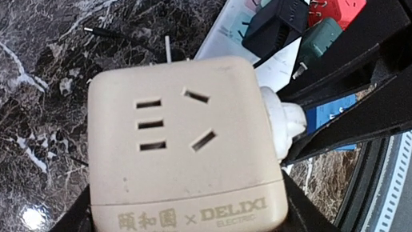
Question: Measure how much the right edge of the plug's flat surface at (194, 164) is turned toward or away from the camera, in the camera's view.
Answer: 2° away from the camera.

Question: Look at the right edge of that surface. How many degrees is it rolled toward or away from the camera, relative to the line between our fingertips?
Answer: 2° away from the camera.

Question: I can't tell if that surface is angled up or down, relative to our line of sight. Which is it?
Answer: Up.

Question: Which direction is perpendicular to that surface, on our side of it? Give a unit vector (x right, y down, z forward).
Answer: x=0.07, y=-0.32, z=-0.94

